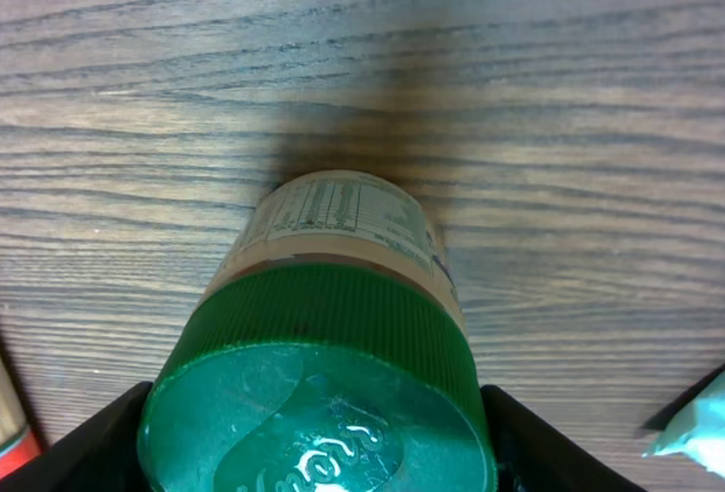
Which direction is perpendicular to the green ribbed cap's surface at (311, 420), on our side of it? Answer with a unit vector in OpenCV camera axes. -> x=0.00, y=0.38, z=-0.93
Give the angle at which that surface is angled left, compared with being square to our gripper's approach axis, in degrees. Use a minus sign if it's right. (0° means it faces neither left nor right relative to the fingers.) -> 4
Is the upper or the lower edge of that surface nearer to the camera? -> upper
